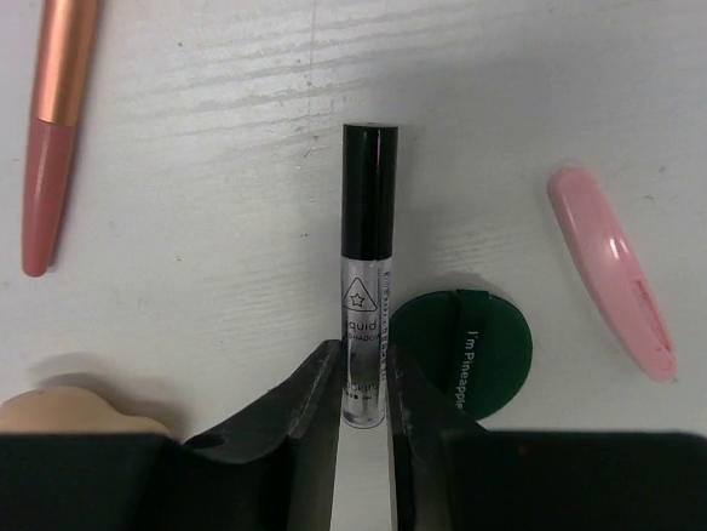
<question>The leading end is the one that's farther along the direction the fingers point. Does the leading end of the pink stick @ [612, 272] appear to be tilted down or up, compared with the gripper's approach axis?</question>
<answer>Up.</answer>
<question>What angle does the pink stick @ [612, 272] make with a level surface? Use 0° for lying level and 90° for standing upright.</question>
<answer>5 degrees.</answer>
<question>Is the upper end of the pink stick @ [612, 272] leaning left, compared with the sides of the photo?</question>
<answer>Yep.</answer>
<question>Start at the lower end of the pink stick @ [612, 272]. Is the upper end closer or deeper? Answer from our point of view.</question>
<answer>Closer.</answer>
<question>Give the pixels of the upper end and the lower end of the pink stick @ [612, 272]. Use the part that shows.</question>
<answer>[561, 168] and [665, 382]</answer>
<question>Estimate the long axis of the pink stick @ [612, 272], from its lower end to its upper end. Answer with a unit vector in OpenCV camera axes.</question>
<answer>[-0.53, -0.84, -0.13]</answer>
